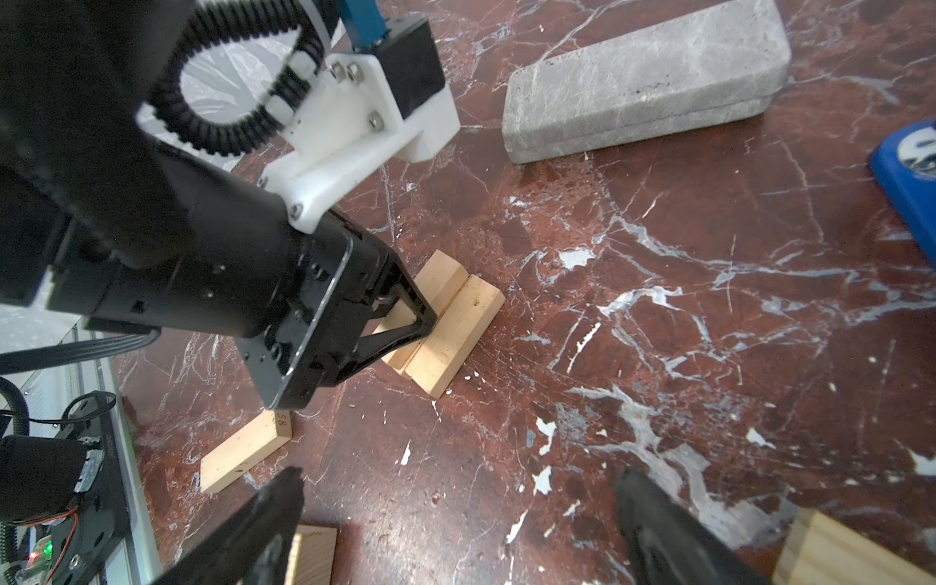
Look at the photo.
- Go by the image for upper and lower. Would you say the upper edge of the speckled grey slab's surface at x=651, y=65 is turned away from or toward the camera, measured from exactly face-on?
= Away.
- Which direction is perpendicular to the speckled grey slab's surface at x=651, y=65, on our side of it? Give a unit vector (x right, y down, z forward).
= x=-0.38, y=-0.42, z=-0.82
